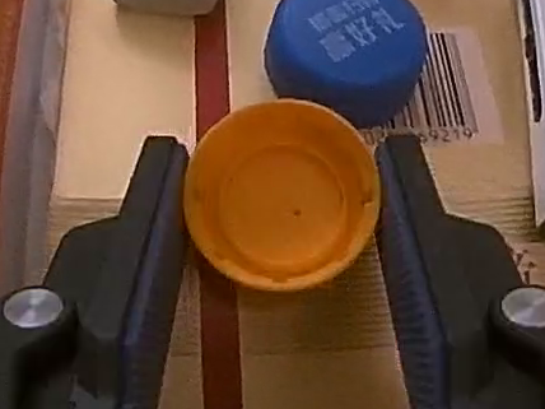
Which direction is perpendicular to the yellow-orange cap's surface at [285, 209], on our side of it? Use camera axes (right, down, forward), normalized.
(0.05, 0.00, -1.00)
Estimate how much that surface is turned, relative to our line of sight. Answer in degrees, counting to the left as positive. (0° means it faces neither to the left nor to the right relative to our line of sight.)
-4
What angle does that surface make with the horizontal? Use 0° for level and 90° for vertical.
22°
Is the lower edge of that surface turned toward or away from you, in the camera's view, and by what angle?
0°
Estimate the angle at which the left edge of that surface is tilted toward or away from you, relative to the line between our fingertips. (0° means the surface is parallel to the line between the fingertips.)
3° toward me
